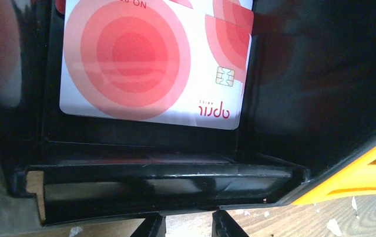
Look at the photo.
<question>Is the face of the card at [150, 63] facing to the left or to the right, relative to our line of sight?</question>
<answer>to the right</answer>
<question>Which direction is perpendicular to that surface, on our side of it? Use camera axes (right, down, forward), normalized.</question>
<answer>x=0.42, y=0.02, z=-0.91</answer>
